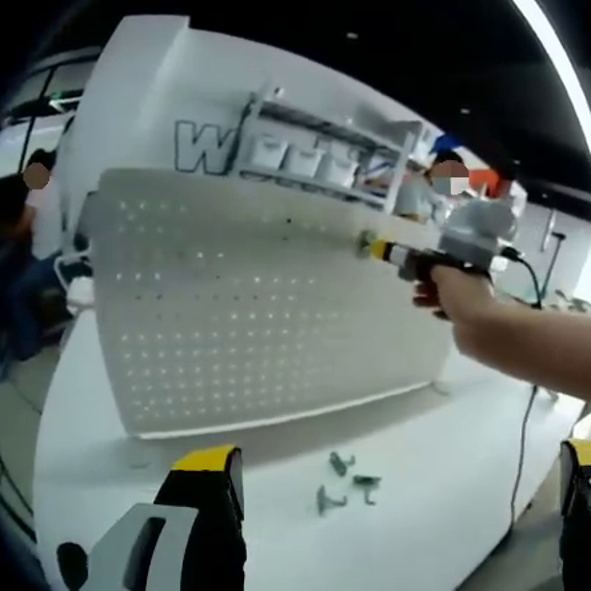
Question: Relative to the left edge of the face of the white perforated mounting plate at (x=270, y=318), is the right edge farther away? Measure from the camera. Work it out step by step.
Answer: Normal (right, down, forward): (0.36, 0.38, -0.85)
Result: yes

